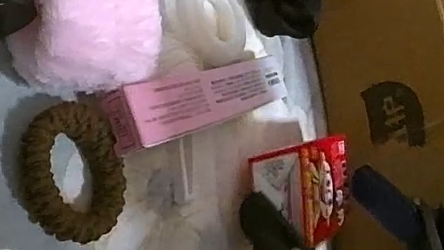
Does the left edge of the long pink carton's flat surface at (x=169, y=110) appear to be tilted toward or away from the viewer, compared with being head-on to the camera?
toward
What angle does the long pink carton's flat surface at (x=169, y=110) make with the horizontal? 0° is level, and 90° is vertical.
7 degrees
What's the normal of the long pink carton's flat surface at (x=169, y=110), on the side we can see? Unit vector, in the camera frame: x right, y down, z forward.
[0.83, -0.16, -0.54]
